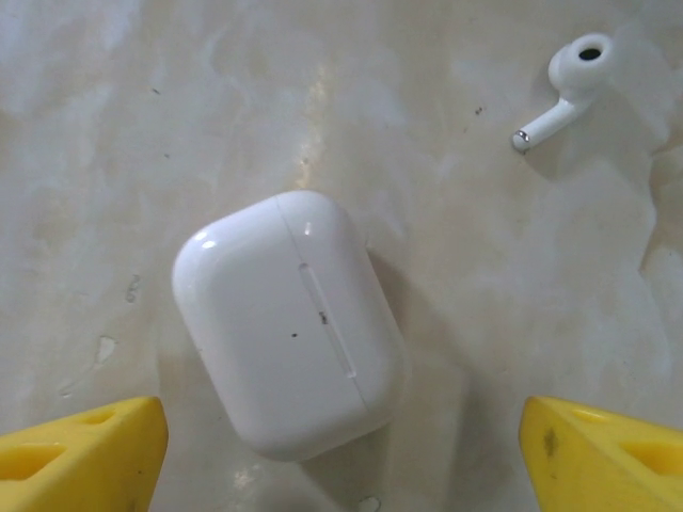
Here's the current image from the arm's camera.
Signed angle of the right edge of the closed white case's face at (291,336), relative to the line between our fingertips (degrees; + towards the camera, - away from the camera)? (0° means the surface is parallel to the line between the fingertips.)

-5

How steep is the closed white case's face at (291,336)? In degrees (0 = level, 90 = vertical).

3 deg

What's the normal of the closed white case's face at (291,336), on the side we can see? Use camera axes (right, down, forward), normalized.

(0.09, 0.02, -1.00)

